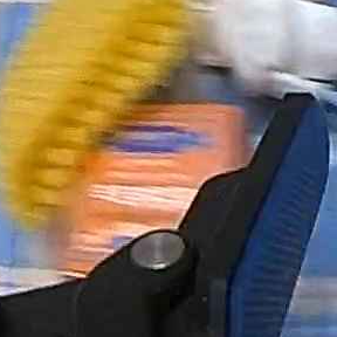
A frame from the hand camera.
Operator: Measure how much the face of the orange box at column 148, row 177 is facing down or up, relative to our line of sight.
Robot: Up by 23 degrees
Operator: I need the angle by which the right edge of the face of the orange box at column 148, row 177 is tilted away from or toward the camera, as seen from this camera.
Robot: Toward by 17 degrees
